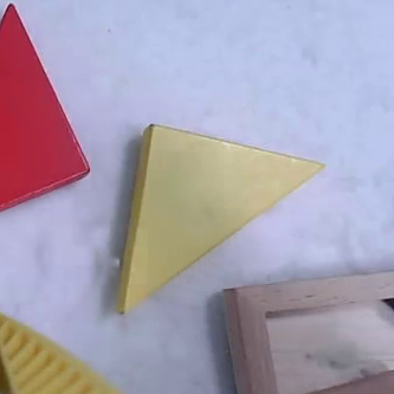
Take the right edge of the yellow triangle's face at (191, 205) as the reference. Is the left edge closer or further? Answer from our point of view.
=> closer
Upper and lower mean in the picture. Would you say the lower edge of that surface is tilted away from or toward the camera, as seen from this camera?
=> toward
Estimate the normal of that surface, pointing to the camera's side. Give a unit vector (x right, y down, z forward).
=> x=0.44, y=-0.21, z=-0.87
